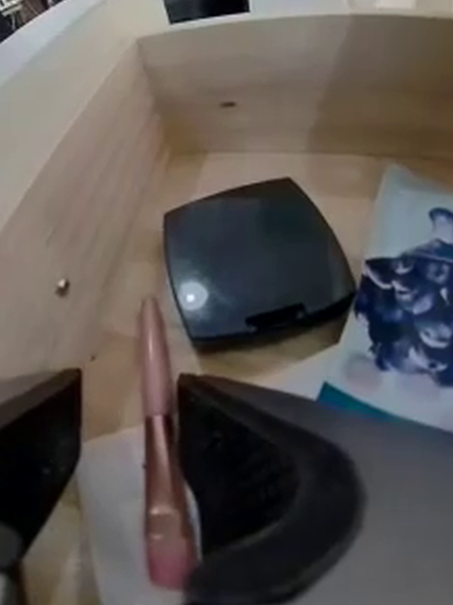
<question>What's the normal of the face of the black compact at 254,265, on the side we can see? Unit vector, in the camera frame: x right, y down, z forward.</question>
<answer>(-0.09, -0.38, -0.92)</answer>
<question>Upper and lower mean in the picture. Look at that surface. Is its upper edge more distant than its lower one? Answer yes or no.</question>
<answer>Yes.</answer>
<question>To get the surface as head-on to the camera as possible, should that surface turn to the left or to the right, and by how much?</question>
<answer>Turn it 1 degree right.</answer>
